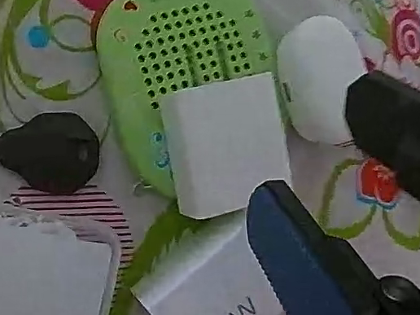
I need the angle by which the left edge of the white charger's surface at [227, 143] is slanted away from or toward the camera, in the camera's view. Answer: 21 degrees toward the camera
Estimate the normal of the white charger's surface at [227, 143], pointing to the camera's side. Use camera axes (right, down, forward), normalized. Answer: x=0.33, y=-0.02, z=-0.94
